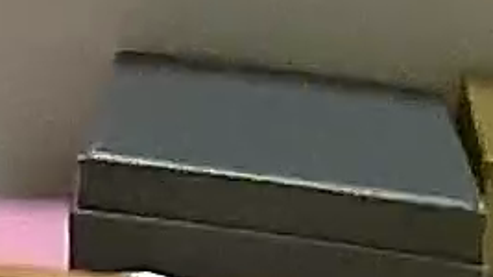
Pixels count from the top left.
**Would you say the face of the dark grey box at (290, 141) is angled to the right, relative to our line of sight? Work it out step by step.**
Normal (right, down, forward): [0.08, -0.93, -0.37]
Result: yep

